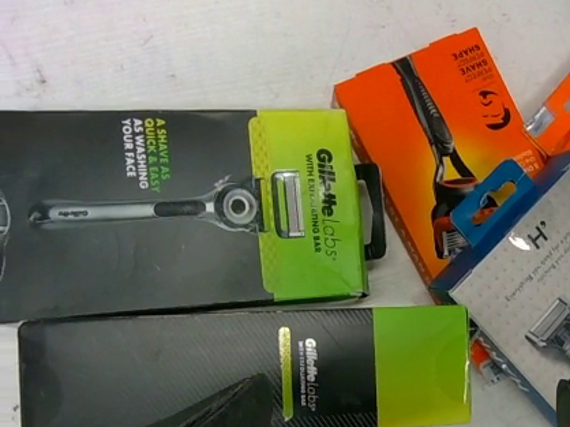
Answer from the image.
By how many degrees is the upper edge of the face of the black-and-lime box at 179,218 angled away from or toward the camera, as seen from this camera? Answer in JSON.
{"direction": "away", "degrees": 12}

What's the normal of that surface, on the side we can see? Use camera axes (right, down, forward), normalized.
x=-0.01, y=-0.21, z=-0.98

